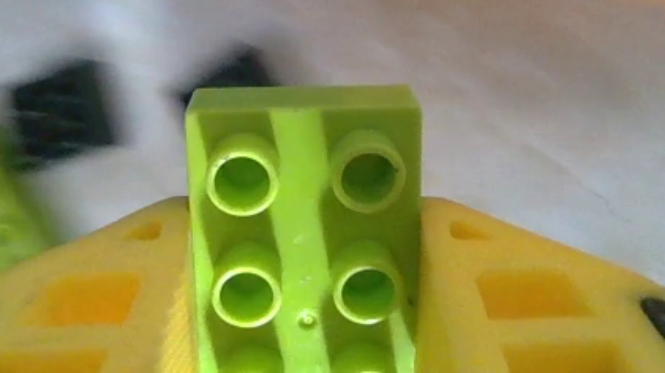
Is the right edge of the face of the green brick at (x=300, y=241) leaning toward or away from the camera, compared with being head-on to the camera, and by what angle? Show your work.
Normal (right, down, forward): x=0.05, y=0.43, z=-0.90
Result: 0 degrees
